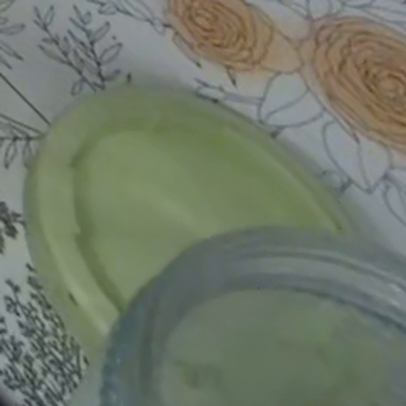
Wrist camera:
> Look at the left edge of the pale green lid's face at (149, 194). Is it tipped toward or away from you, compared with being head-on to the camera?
toward me
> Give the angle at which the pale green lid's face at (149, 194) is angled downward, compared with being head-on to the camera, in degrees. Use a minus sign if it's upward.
-21
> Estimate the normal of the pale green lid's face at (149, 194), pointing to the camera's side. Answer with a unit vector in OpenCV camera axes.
x=0.27, y=-0.35, z=-0.90
